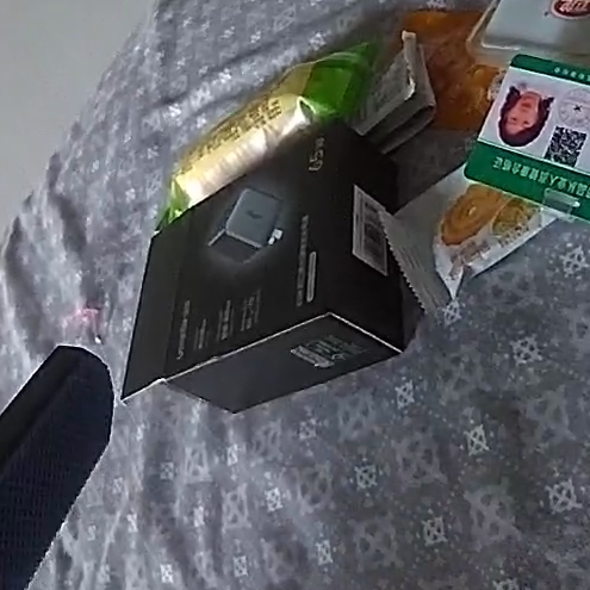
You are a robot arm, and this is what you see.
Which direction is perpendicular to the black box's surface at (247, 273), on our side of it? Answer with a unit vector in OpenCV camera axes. (-0.70, -0.41, -0.58)
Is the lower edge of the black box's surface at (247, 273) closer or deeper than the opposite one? Closer.
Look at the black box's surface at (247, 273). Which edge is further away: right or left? The left edge.
